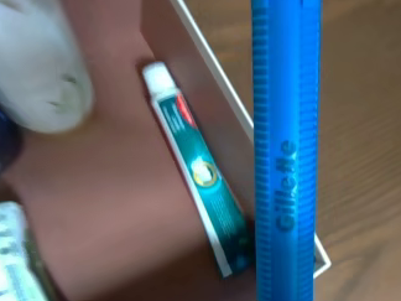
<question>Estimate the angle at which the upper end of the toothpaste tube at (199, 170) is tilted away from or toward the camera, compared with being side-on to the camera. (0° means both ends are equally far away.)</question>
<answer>1° away</answer>
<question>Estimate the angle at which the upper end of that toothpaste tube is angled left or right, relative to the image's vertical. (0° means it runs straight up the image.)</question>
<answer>24° left</answer>
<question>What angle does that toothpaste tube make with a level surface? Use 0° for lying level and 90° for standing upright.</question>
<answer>7°</answer>
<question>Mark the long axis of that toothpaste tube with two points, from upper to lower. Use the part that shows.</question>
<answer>(152, 63) and (244, 269)</answer>
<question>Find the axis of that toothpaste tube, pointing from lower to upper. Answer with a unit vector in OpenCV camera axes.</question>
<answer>[-0.39, -0.92, 0.06]</answer>
